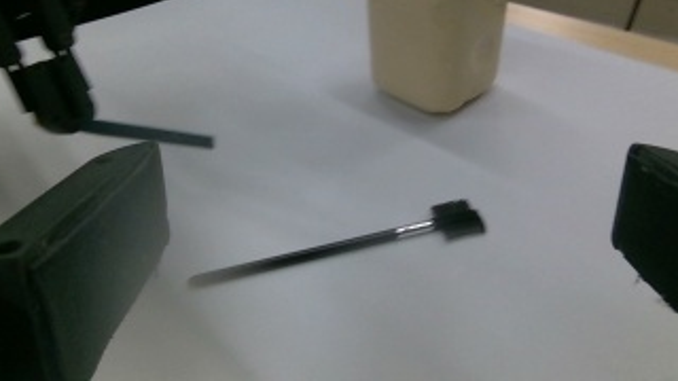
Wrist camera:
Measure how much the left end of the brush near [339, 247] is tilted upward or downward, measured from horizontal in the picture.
downward by 14 degrees
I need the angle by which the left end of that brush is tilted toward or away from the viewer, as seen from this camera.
toward the viewer by 5 degrees
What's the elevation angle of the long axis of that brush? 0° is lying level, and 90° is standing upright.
0 degrees
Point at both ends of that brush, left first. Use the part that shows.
[189, 283] and [481, 212]
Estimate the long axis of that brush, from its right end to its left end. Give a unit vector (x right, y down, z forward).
(-0.97, 0.22, -0.11)
